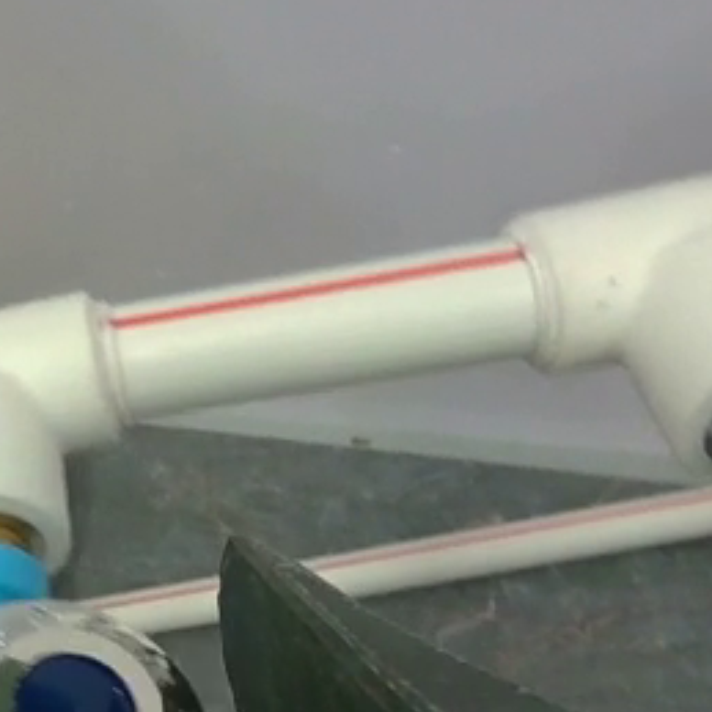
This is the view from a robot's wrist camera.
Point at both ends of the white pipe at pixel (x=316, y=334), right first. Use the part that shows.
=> (x=534, y=293) and (x=118, y=371)
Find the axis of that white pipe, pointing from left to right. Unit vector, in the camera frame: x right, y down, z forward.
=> x=0.97, y=-0.18, z=0.14
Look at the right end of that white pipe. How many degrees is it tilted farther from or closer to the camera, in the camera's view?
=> Farther from the camera by 6°.
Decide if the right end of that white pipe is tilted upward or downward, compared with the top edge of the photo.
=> Upward.
